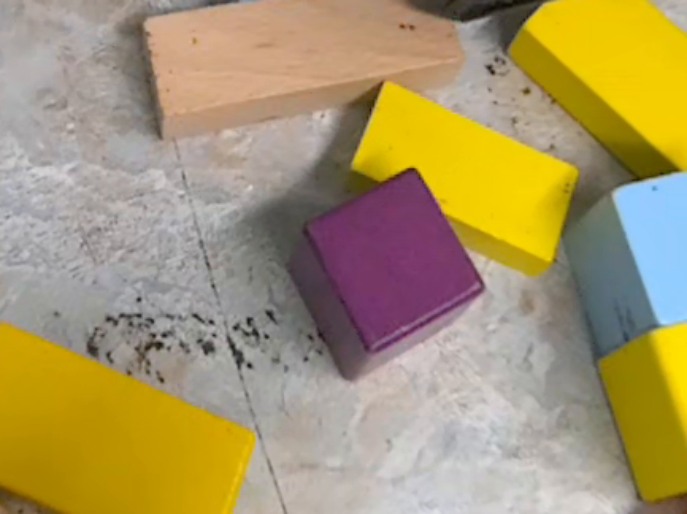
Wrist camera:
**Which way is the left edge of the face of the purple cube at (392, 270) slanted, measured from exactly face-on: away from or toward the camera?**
Toward the camera

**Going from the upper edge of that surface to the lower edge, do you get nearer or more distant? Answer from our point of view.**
Nearer

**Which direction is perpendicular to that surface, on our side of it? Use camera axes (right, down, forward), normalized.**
[0.14, -0.26, -0.95]

